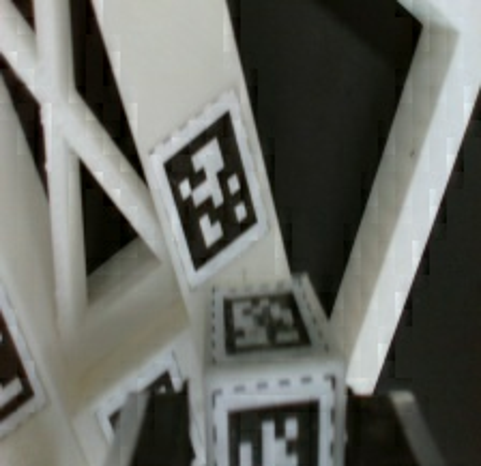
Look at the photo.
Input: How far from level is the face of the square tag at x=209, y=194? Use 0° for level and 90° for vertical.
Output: 8°
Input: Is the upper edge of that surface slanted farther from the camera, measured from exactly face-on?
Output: no
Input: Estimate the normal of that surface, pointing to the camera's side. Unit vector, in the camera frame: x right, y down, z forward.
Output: x=0.03, y=0.29, z=-0.96
